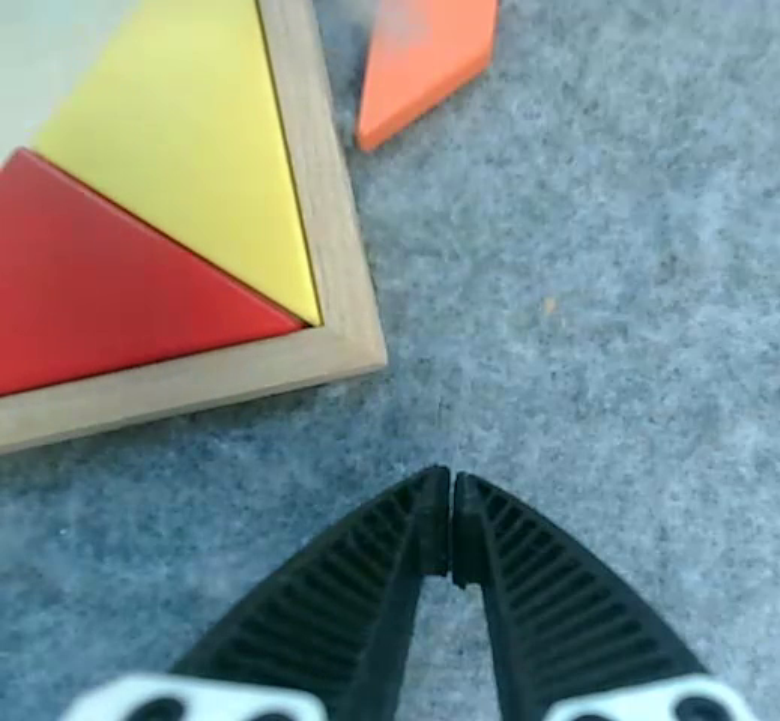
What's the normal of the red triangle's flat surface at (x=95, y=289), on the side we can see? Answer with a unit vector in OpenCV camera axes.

(-0.16, -0.13, -0.98)

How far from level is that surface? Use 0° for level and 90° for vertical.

1°

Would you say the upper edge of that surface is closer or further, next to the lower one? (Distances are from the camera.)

further

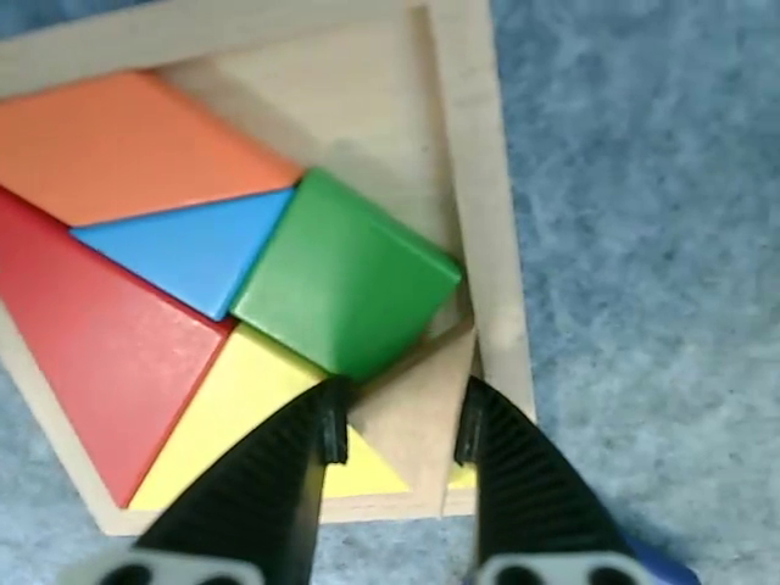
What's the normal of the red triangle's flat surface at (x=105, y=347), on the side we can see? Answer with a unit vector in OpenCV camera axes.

(-0.13, 0.43, -0.89)

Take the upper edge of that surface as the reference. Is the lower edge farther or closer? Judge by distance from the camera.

farther

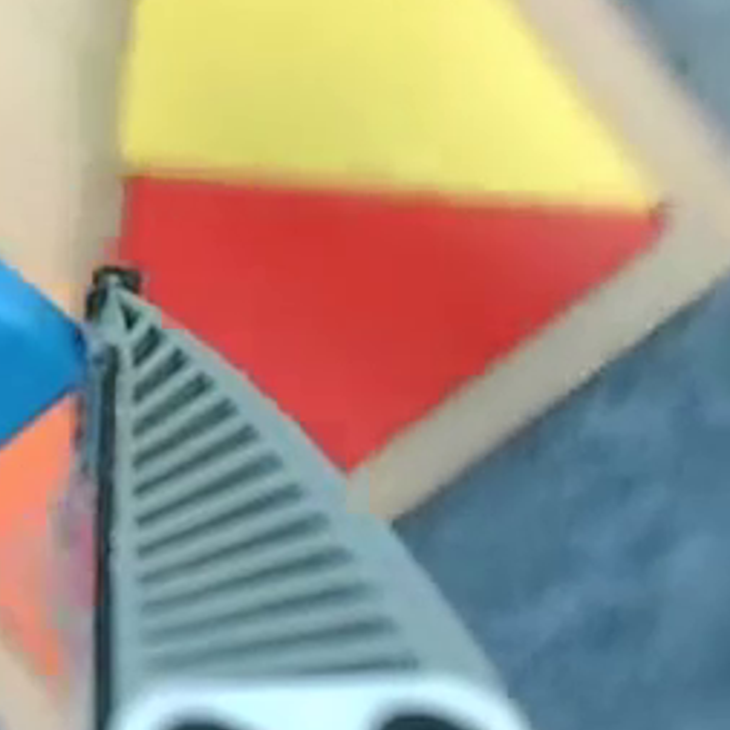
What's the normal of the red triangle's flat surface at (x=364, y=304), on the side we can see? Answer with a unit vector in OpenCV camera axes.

(0.29, 0.28, -0.91)

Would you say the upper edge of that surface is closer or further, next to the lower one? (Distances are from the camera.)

closer

